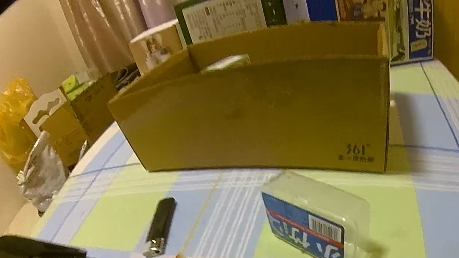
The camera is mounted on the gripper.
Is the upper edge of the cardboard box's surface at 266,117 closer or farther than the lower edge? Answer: closer
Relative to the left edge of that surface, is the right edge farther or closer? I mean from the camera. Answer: closer
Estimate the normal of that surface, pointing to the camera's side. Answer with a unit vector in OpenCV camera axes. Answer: x=-0.38, y=0.55, z=-0.74
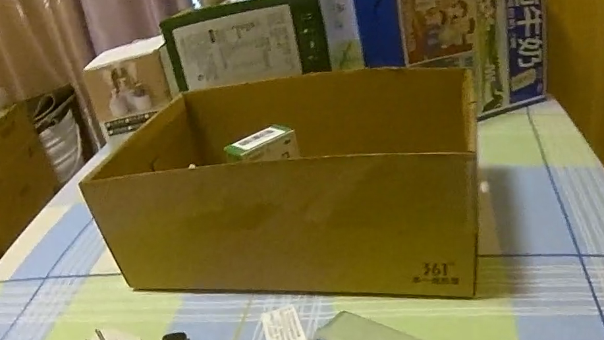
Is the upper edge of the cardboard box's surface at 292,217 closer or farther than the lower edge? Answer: closer
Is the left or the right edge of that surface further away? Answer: the left edge
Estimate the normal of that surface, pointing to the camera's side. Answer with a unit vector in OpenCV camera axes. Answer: x=-0.25, y=0.49, z=-0.84
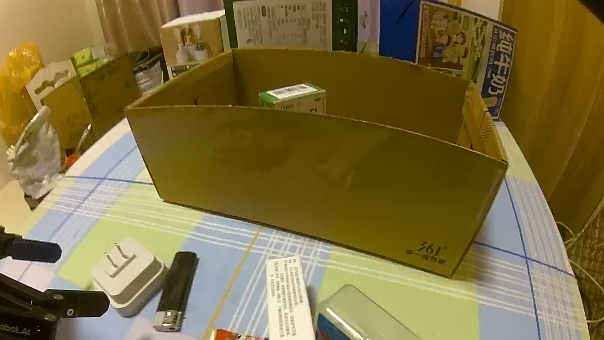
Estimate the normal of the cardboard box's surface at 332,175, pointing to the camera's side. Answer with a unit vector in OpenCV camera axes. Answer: x=-0.35, y=0.56, z=-0.75
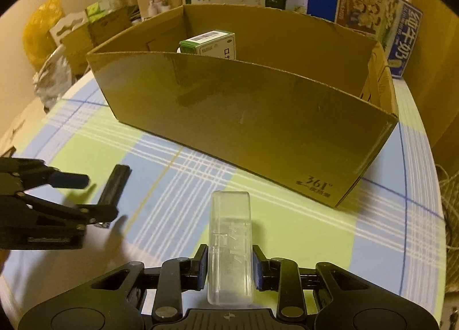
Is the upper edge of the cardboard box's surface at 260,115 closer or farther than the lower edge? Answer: closer
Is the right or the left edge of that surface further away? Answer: the left edge
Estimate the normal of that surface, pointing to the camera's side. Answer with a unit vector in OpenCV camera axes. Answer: x=-0.47, y=0.72, z=-0.50
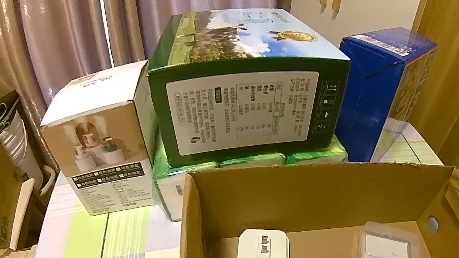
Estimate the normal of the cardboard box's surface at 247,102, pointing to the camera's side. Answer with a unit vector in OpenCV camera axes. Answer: x=0.12, y=0.56, z=-0.82
